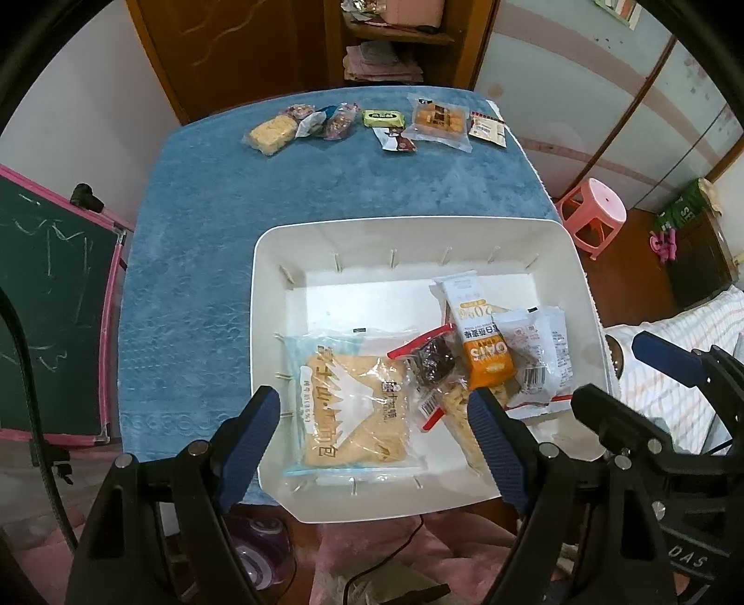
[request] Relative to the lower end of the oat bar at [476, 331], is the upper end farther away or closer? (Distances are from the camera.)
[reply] Farther away.
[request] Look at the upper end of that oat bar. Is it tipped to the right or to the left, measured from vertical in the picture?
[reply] To the left.
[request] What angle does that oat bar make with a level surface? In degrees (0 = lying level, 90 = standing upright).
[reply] 11 deg.
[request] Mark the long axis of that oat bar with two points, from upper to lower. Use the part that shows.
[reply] [453, 273] and [496, 389]
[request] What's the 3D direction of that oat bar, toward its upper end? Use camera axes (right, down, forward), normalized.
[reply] (-0.20, -0.85, 0.49)
